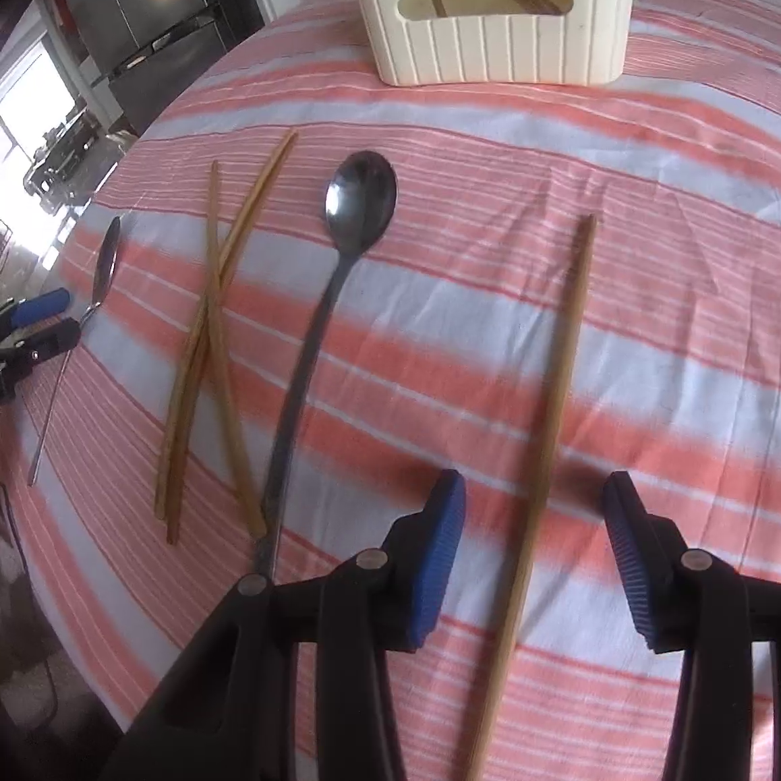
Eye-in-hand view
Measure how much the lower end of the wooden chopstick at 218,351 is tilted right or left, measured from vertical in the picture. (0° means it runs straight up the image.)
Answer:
7° right
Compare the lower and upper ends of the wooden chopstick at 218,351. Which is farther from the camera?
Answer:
upper
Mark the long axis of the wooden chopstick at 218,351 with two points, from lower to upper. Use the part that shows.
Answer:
261,537 and 217,160
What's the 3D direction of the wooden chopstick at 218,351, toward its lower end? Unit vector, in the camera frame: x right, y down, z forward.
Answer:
(0.36, 0.82, -0.44)
